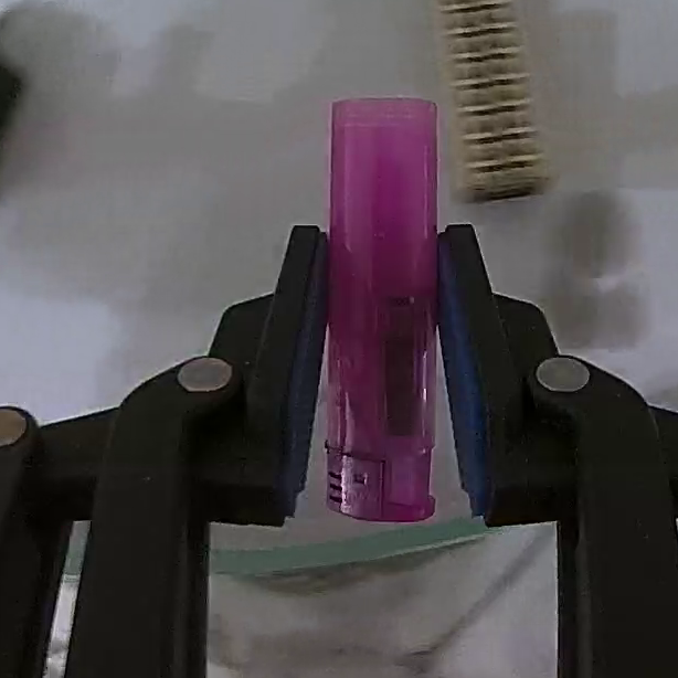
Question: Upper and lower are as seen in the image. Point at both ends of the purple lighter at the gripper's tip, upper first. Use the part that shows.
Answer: (385,98) and (380,522)

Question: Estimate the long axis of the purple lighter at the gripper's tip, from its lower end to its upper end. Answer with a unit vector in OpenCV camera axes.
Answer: [0.01, -0.97, -0.24]

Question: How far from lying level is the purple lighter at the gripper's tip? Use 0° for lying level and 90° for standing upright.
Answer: 14 degrees

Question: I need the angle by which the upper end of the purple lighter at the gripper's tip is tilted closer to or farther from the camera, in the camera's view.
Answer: Closer by 13 degrees

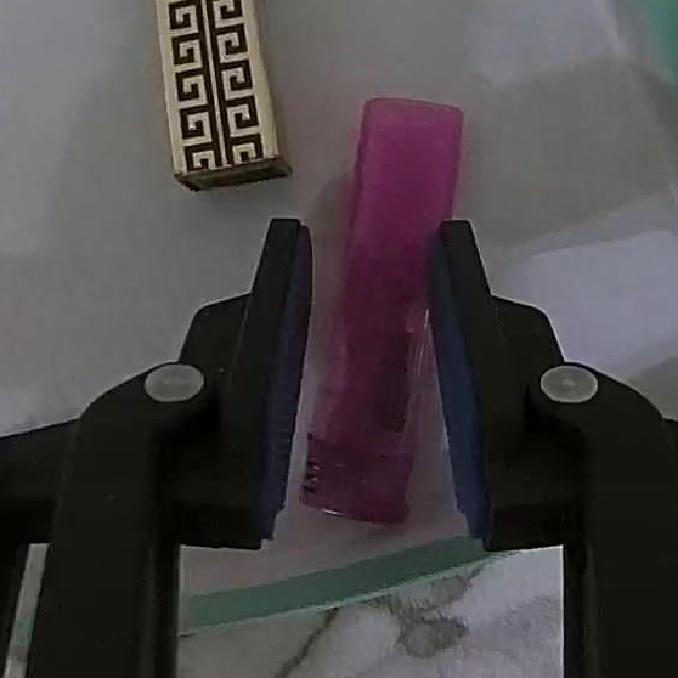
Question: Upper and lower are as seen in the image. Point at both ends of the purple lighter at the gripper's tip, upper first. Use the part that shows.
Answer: (411,100) and (348,519)

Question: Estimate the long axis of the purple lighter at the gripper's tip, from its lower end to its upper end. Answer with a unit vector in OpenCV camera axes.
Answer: [0.15, -0.99, -0.07]

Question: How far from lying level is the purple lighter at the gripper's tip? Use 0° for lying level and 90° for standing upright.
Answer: 1 degree

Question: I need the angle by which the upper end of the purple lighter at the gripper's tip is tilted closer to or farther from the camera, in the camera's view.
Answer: Closer by 1 degree

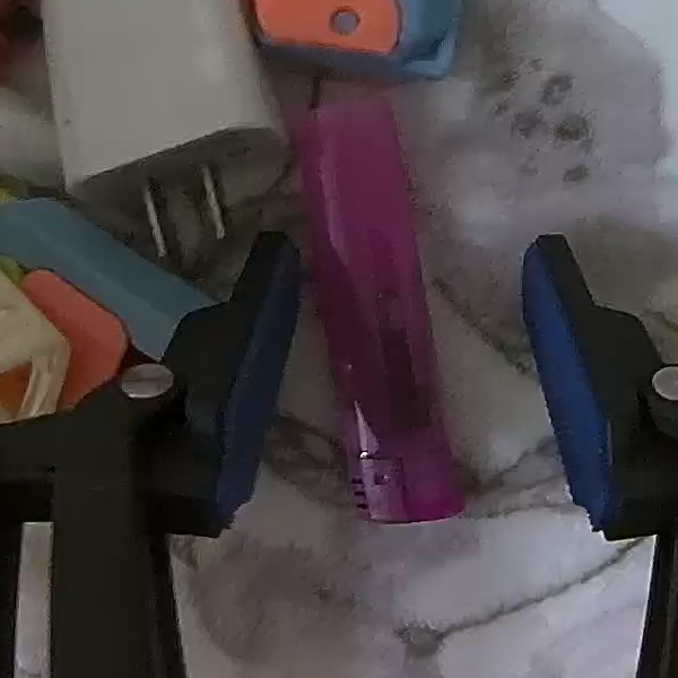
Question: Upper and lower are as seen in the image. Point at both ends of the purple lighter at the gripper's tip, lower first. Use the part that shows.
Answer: (411,524) and (343,99)

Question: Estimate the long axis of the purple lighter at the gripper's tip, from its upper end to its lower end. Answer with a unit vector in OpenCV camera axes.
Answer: [0.15, 0.98, 0.10]

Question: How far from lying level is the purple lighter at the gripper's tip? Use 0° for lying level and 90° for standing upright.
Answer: 3 degrees

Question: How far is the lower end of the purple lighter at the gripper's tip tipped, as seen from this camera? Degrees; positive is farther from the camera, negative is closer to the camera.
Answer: 4

